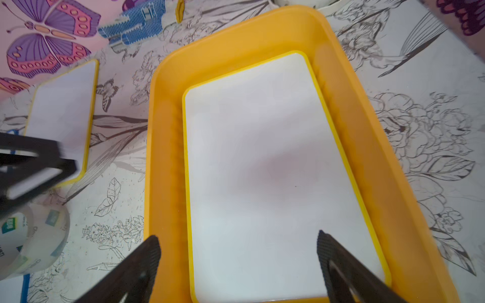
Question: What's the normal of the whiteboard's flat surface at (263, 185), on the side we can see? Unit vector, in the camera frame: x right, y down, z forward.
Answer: [-0.18, -0.27, -0.95]

